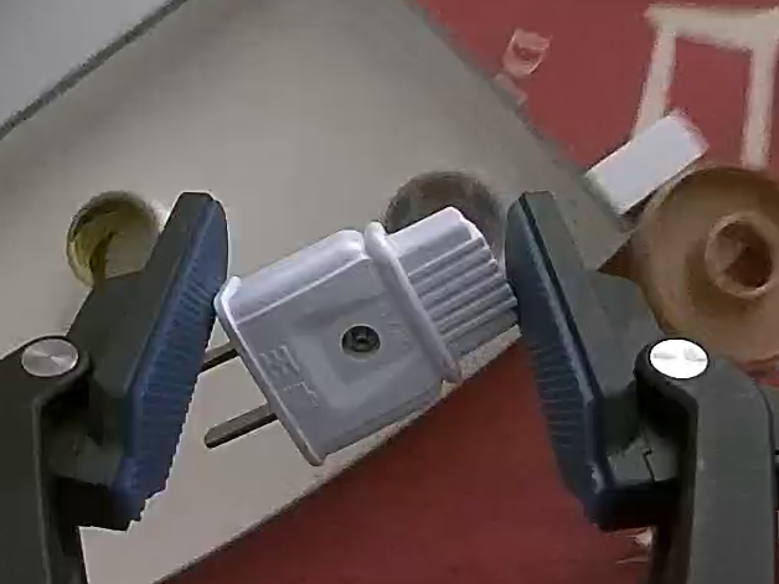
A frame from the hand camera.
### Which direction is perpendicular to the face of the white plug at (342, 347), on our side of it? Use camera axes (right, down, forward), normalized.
[0.23, 0.09, -0.97]

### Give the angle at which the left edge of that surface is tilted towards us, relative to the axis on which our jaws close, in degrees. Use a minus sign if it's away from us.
11

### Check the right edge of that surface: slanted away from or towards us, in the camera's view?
Away

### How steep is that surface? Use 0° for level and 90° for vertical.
26°

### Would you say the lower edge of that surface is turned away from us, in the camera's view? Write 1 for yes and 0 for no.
1

